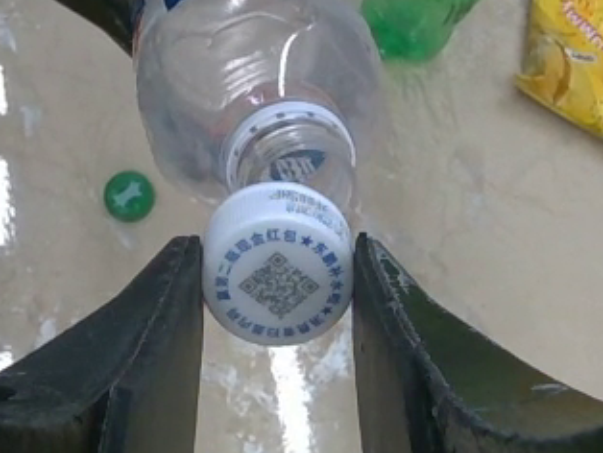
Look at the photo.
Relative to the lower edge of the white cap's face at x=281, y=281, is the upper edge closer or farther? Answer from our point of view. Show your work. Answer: Normal (right, down, forward): x=0.07, y=0.49, z=-0.87
Result: closer
